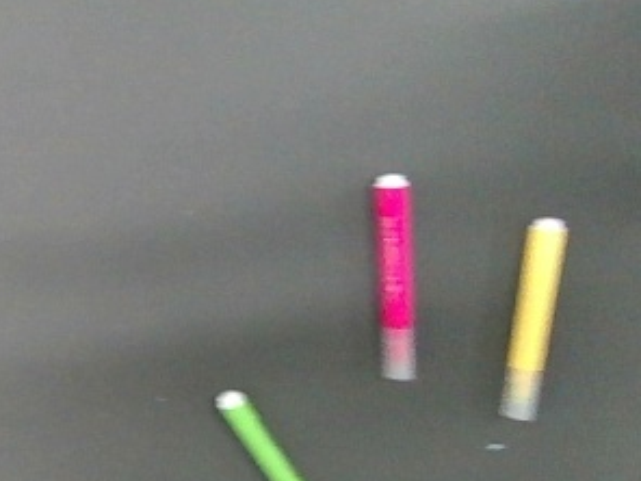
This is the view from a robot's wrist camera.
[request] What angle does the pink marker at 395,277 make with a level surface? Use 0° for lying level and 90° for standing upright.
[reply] 1°
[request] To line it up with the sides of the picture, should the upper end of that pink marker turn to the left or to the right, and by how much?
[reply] turn it to the right by 2°
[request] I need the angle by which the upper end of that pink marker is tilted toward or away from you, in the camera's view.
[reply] toward me by 19°
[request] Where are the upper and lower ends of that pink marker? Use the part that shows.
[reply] 391,173 and 398,380
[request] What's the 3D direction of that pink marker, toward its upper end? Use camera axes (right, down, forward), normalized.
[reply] [-0.07, -0.96, -0.28]
